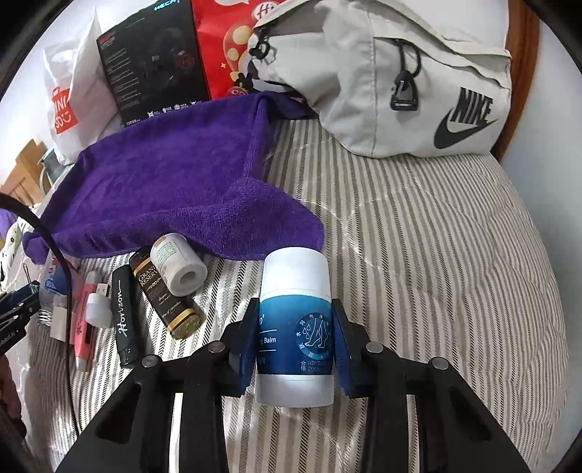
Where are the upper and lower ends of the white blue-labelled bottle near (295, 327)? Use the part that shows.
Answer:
(297, 247) and (293, 407)
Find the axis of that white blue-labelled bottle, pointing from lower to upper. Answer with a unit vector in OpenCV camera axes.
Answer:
x=0.03, y=-0.86, z=0.51
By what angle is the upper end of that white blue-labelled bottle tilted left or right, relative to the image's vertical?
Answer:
1 deg right.
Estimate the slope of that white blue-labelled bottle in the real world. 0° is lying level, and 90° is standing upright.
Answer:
4 deg.
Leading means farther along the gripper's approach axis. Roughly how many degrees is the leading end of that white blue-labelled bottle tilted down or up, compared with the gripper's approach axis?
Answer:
48 deg up.
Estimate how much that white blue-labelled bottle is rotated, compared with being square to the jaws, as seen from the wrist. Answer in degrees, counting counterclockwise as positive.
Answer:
-2
